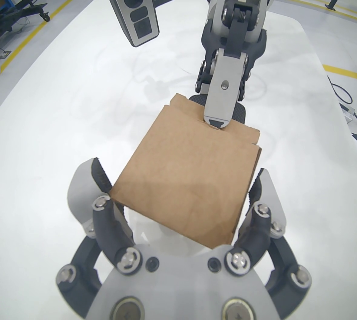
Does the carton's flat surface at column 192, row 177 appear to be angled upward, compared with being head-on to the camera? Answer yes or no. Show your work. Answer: Normal (right, down, forward): [0.01, -0.34, -0.94]
Result: Yes.
